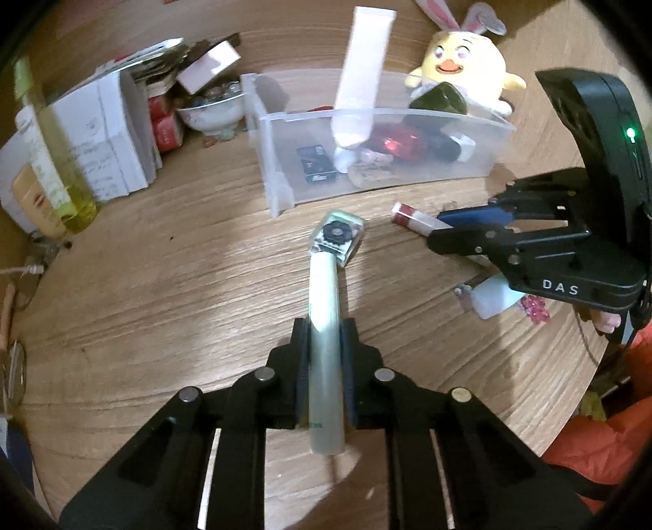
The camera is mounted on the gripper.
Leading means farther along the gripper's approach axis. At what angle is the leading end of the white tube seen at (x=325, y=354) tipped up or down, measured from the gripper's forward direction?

41° up

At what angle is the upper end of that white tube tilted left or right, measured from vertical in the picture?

2° left

